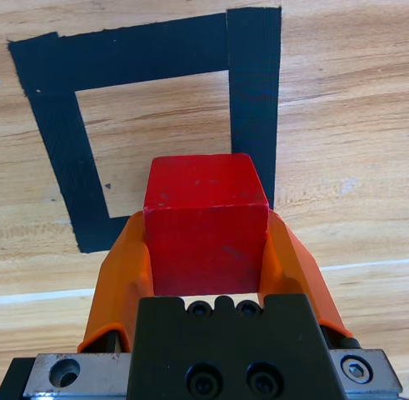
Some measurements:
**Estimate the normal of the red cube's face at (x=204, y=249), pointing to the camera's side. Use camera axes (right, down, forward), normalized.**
x=0.06, y=0.54, z=-0.84

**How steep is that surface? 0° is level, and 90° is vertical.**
2 degrees

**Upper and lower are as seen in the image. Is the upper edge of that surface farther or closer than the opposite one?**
Closer

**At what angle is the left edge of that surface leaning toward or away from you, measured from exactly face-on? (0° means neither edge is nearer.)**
Toward by 4 degrees

